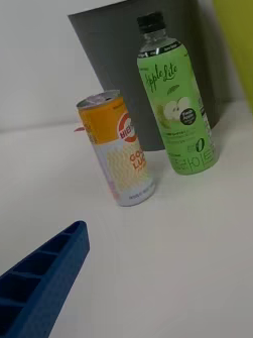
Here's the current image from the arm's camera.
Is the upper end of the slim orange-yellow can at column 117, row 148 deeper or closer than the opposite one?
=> closer
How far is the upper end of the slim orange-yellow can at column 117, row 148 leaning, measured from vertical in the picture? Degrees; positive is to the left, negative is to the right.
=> 22
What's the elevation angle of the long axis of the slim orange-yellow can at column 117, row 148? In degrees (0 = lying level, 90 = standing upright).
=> 89°
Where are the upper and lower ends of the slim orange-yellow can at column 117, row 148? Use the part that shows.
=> column 95, row 94 and column 139, row 202
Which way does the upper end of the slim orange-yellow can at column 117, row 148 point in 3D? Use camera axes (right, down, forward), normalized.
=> [-0.35, -0.85, -0.39]
